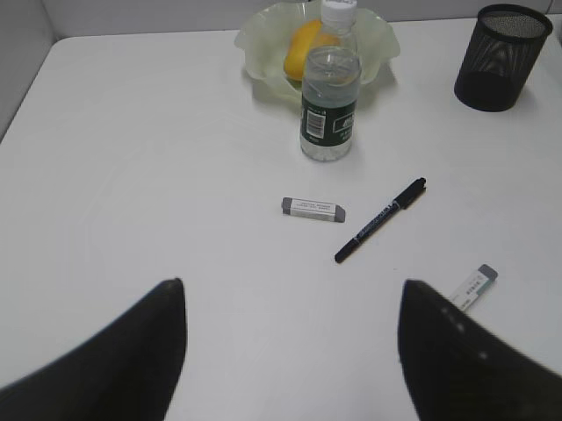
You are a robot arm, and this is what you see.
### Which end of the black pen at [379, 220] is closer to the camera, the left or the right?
the left end

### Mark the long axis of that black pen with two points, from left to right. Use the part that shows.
[335, 260] and [425, 180]

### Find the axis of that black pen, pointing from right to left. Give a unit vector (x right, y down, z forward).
(-0.73, 0.56, -0.40)

